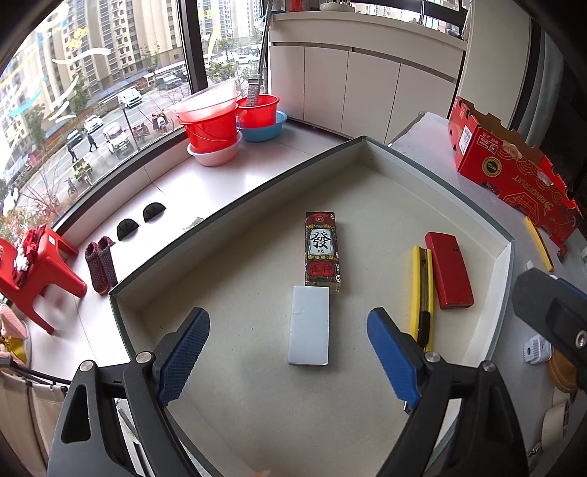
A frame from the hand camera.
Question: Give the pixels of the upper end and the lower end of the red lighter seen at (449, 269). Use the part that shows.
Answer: (439, 228) and (456, 310)

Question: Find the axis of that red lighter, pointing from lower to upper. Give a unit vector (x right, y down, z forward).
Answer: [0.14, -0.80, 0.58]

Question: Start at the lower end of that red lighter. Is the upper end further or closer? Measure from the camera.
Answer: Further.

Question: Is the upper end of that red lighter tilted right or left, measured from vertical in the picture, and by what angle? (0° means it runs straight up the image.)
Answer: Left by 12°.

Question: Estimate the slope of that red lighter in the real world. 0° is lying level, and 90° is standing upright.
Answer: 2°.

